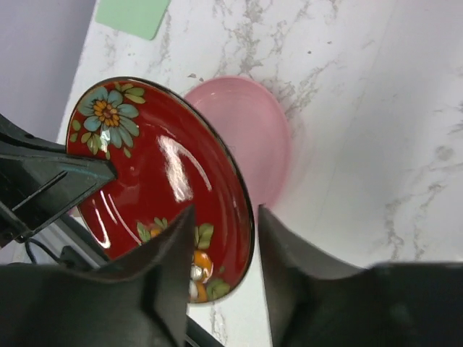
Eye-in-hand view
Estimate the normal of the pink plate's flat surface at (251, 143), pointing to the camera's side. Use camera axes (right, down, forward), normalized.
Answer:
x=-0.54, y=-0.11, z=-0.83
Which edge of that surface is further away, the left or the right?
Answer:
the left edge
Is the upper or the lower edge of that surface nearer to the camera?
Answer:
the lower edge
